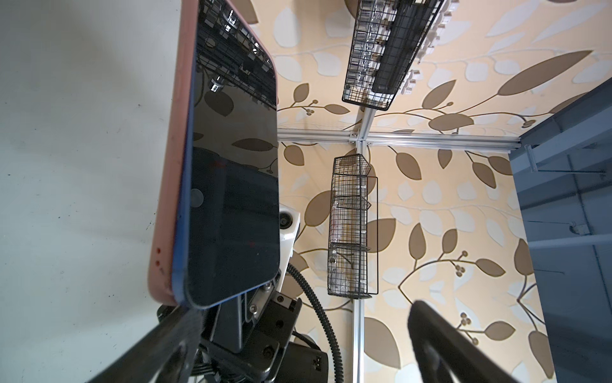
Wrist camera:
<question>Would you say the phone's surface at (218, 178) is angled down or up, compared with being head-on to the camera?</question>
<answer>up</answer>
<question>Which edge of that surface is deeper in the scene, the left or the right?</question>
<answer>right</answer>
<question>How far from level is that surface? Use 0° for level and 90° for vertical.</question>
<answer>22 degrees</answer>
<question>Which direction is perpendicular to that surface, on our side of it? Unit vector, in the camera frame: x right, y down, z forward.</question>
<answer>x=0.91, y=-0.12, z=-0.40</answer>
